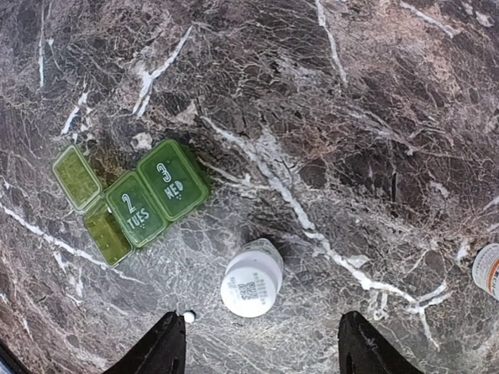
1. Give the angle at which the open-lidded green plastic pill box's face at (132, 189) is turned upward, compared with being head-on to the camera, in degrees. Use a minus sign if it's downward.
-4
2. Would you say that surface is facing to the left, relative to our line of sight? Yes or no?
Yes.
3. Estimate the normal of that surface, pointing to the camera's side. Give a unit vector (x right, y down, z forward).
[-0.19, 0.05, -0.98]
